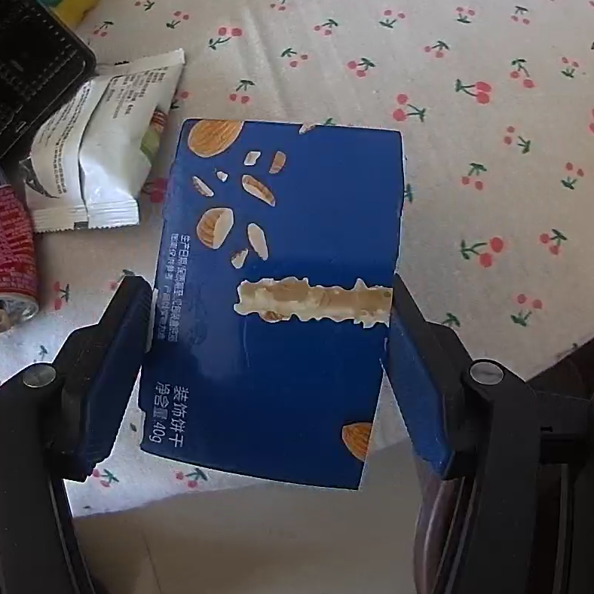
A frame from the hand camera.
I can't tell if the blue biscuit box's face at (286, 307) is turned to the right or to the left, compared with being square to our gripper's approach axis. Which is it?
to the left
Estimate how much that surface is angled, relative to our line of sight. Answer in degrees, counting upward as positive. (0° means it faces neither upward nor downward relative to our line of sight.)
-7
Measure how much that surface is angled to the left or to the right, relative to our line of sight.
6° to the left
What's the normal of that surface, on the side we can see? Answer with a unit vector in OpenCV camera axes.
[-0.09, 0.09, -0.99]
